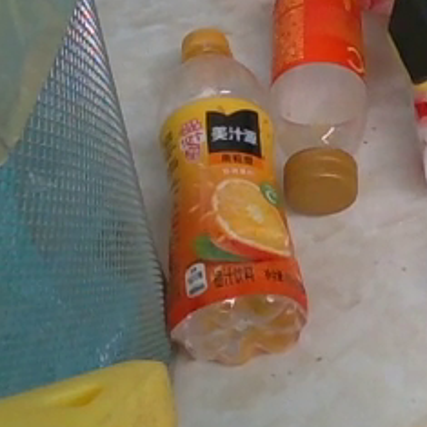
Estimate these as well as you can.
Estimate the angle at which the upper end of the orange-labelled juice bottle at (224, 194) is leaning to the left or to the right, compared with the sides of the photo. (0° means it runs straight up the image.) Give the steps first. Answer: Ends: upper (208, 29); lower (241, 364)
Result: To the left by 6 degrees.
